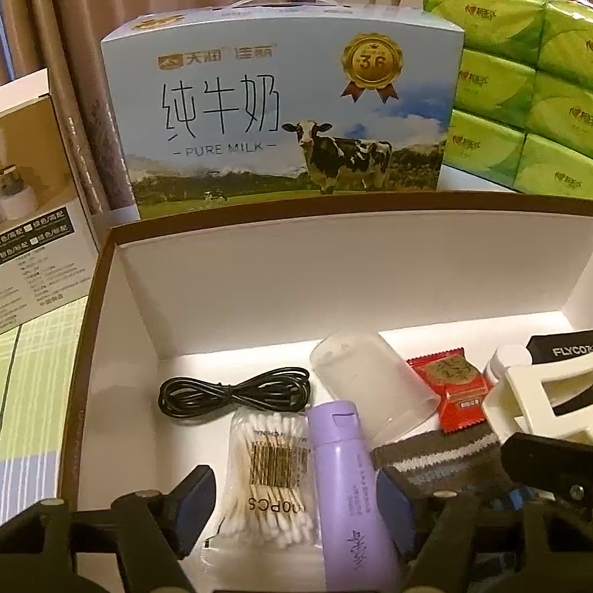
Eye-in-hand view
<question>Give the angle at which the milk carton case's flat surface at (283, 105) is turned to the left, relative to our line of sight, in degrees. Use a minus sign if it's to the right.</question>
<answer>-3</answer>
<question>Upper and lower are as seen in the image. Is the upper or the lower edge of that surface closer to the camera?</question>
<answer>the upper edge</answer>
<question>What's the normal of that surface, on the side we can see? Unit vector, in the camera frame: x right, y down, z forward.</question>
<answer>[0.08, 0.68, -0.73]</answer>
